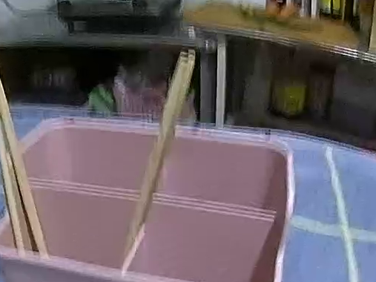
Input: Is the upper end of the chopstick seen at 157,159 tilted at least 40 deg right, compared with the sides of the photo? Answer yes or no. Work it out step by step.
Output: Ends: upper 190,49; lower 122,268
Result: No
